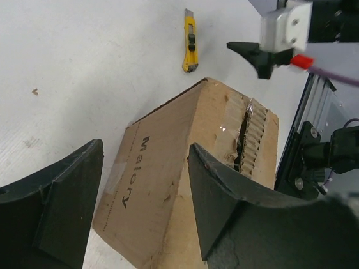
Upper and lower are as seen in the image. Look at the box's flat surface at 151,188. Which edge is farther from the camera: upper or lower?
upper

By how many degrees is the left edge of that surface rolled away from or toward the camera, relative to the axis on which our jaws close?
60 deg away

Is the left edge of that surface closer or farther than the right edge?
farther

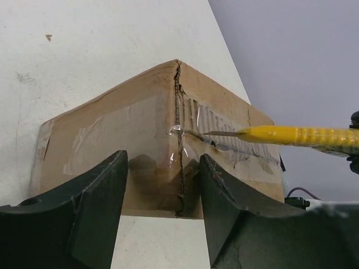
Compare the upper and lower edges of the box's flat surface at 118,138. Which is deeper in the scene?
upper

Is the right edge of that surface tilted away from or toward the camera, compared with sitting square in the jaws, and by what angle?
43 deg toward

